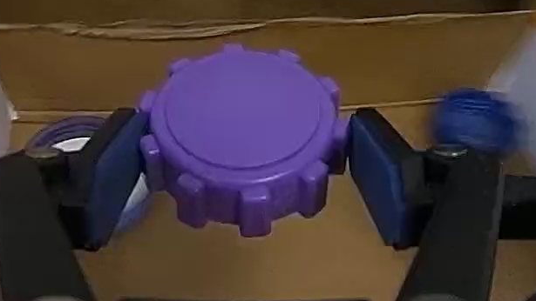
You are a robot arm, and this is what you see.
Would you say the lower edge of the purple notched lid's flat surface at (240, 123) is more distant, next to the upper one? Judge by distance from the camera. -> No
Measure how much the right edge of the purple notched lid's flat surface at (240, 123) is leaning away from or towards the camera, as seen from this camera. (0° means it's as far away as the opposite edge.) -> 1 degree away
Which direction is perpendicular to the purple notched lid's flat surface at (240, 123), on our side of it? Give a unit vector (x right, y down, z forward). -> (0.04, -0.60, -0.80)
